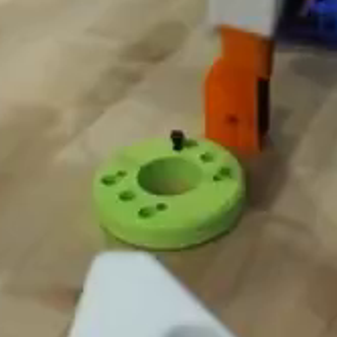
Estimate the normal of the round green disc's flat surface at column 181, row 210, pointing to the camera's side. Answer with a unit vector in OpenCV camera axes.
(-0.07, -0.79, -0.61)
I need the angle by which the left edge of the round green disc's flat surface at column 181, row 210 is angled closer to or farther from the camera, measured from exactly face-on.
Farther by 5 deg
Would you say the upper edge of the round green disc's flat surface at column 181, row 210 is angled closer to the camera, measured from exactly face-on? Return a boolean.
False
